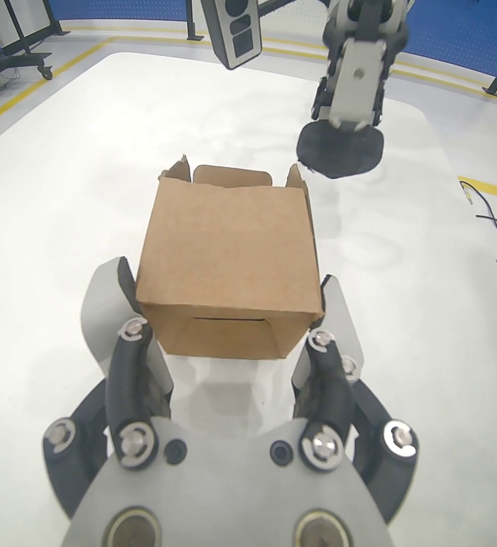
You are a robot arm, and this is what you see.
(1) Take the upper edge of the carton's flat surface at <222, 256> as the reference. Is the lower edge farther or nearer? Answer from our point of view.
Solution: nearer
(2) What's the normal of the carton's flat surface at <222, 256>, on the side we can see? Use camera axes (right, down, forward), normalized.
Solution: x=0.11, y=-0.56, z=-0.82
